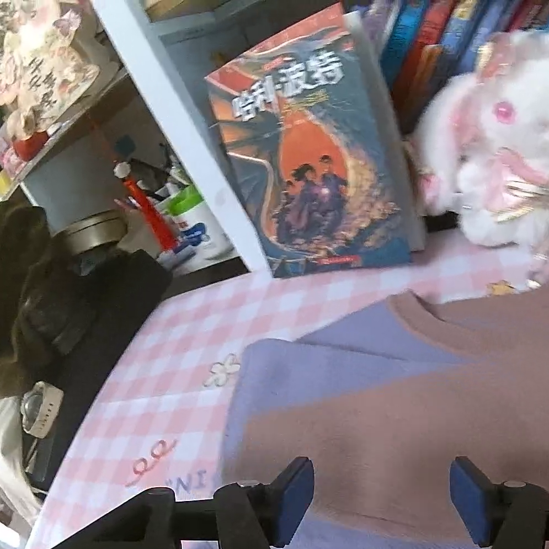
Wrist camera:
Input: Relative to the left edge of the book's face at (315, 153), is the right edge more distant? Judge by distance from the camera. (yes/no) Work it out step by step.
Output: Normal (right, down, forward): (-0.62, 0.41, -0.66)
Result: no
